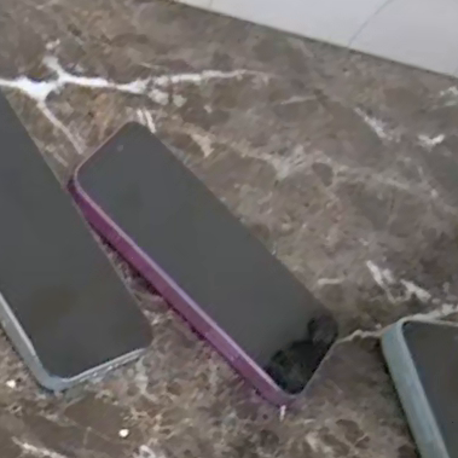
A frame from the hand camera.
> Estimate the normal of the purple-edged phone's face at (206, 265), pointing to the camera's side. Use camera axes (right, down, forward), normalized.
(0.62, -0.65, -0.45)
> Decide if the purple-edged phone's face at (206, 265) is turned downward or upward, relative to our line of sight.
up
